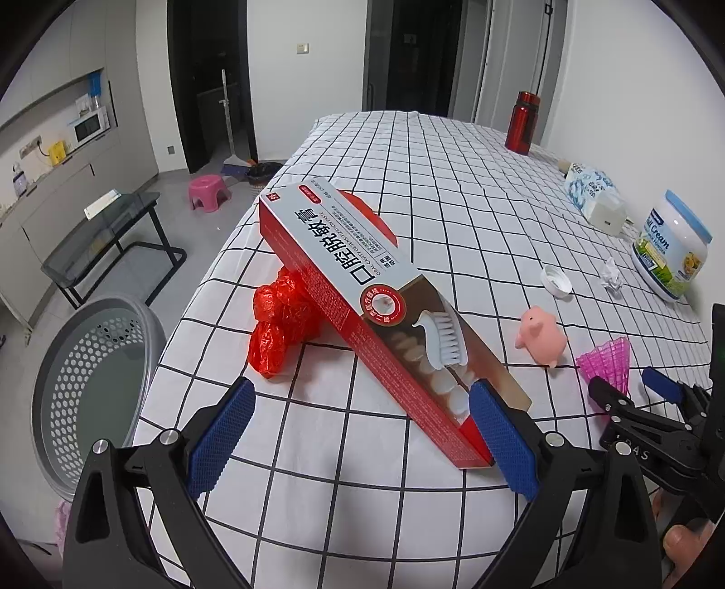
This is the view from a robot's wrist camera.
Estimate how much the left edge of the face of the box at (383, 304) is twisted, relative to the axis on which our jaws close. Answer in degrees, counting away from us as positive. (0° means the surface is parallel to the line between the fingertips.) -15
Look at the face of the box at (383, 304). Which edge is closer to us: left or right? left
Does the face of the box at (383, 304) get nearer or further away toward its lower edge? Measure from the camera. nearer
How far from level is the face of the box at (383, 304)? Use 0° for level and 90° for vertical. 17 degrees
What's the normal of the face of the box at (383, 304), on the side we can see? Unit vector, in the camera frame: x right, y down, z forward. x=0.27, y=-0.51, z=-0.82
